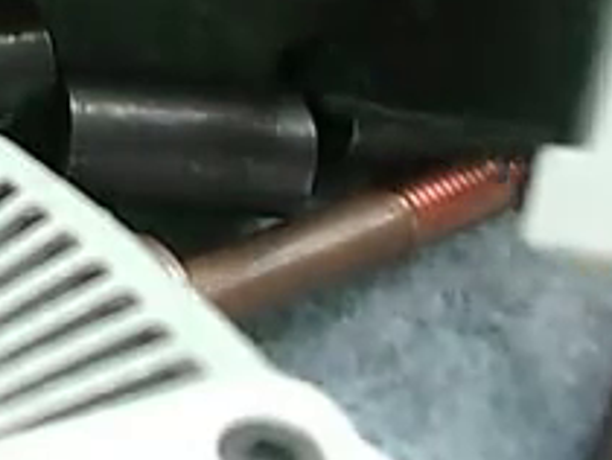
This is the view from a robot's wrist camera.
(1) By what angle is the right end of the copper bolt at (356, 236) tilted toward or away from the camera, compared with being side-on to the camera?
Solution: 38 deg away
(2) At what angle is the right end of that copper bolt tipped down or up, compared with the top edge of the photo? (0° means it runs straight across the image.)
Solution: 21 deg up
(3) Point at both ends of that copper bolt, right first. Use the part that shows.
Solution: (525, 171) and (196, 297)
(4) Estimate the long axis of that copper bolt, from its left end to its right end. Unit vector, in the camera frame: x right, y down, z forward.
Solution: [0.75, -0.32, 0.58]
